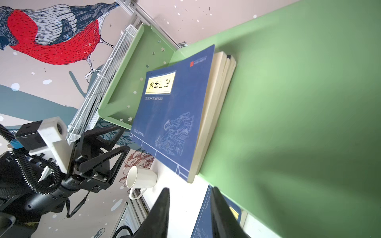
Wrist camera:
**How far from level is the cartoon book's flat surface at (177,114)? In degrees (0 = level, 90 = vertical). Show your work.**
Normal (right, down, forward): (-0.73, -0.24, -0.64)
Up: (-0.68, -0.38, -0.63)
Result: 9°.

